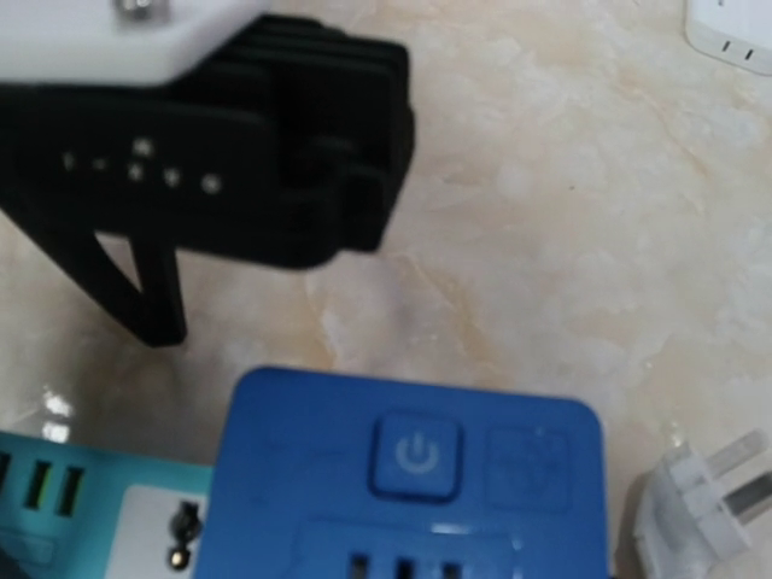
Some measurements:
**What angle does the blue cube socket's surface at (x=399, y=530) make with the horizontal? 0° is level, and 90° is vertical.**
5 degrees.

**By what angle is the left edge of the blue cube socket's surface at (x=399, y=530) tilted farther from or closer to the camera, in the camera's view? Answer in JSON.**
{"direction": "closer", "degrees": 2}

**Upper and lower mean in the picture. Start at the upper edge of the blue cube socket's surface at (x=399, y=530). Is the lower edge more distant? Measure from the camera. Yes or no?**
No.

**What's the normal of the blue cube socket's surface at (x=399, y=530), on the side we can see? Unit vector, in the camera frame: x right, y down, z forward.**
(0.01, -0.57, -0.82)

